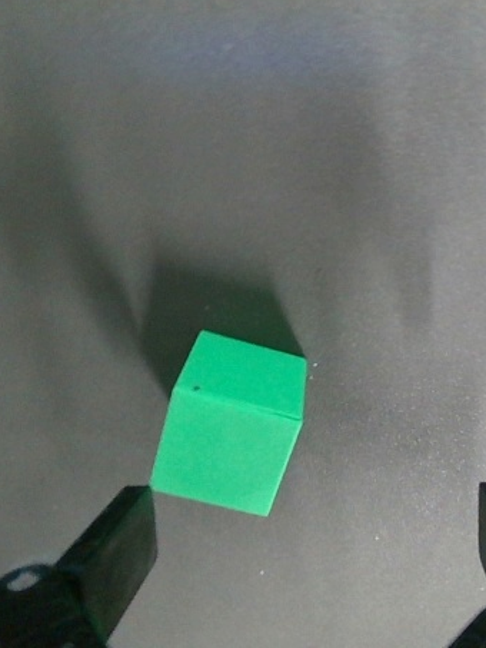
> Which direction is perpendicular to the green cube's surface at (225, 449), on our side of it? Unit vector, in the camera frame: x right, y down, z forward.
x=-0.12, y=0.37, z=-0.92
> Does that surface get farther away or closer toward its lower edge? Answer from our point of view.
Farther away.
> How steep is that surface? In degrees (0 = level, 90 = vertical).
3 degrees.
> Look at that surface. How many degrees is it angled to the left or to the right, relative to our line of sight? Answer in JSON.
{"direction": "left", "degrees": 10}
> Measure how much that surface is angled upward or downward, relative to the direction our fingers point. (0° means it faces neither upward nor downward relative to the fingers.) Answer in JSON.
{"direction": "down", "degrees": 15}
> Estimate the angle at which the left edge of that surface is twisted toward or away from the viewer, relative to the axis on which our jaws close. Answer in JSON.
{"direction": "toward", "degrees": 3}
